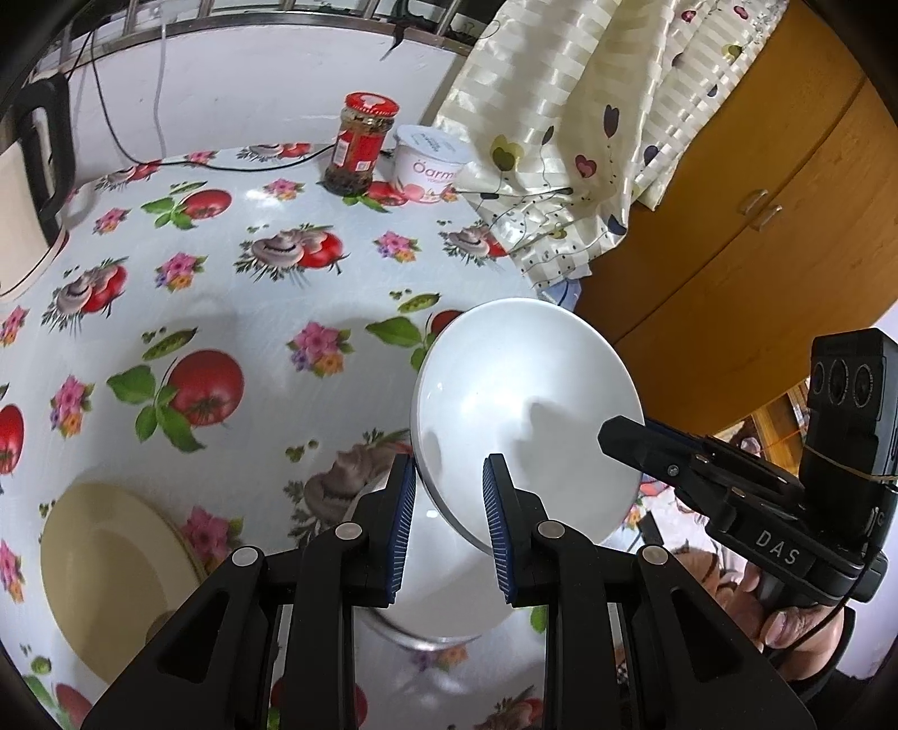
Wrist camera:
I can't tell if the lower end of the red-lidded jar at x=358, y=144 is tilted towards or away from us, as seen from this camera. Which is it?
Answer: Away from us
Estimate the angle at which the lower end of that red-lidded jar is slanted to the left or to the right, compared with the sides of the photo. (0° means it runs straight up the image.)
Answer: To the left by 18 deg
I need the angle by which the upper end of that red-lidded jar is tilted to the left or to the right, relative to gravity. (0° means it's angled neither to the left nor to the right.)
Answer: To the right by 1 deg
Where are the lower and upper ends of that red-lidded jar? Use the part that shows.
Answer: x=343, y=195 and x=376, y=93
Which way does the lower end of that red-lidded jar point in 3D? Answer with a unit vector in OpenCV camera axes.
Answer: x=-0.41, y=0.49, z=0.77
